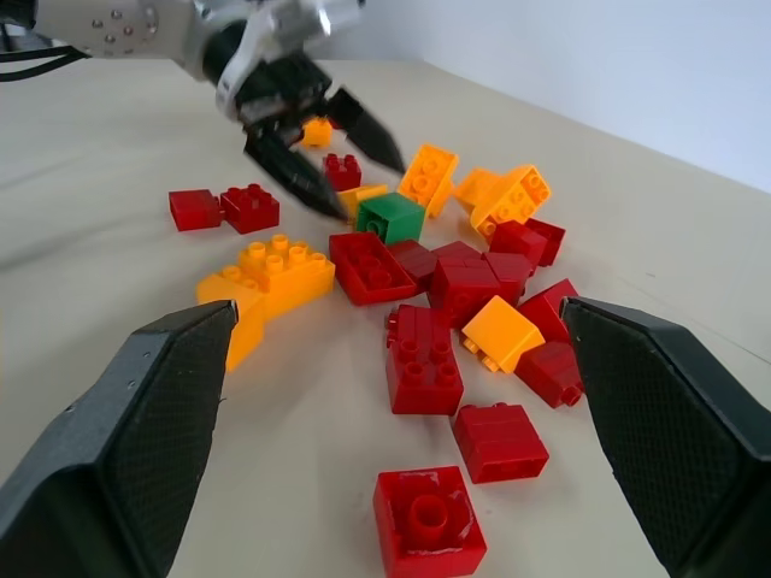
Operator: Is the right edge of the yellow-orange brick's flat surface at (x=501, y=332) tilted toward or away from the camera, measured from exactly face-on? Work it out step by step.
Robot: Normal (right, down, forward): (-0.37, -0.37, -0.85)
Result: toward the camera
